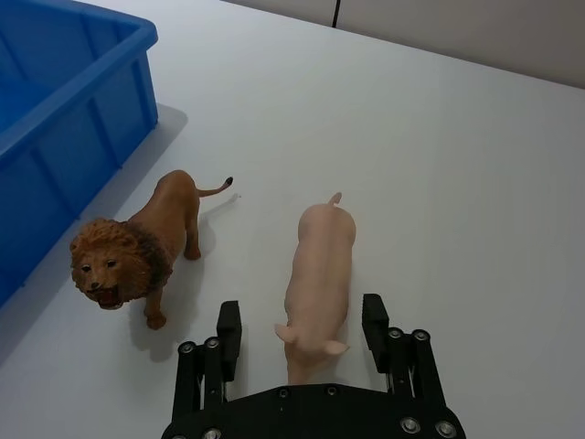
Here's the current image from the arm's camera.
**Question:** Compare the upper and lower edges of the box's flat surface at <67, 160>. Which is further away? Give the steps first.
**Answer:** Normal (right, down, forward): [0.95, 0.30, -0.02]
Result: Lower

